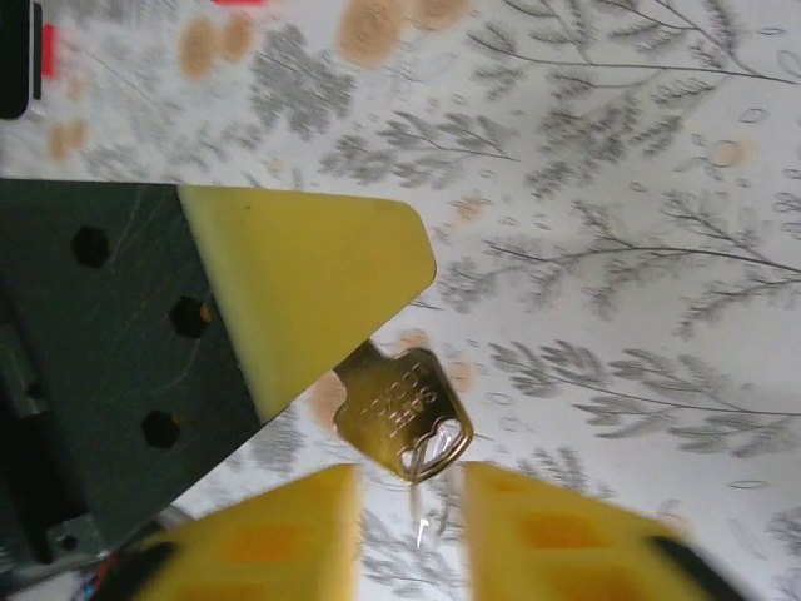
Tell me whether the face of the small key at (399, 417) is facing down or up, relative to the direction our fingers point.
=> Up
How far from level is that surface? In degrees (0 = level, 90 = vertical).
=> 27 deg
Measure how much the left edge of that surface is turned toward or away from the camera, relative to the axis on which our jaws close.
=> 7 deg away
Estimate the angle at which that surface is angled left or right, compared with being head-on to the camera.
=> 8 deg left
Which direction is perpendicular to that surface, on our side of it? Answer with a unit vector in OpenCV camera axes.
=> (-0.13, 0.05, -0.99)
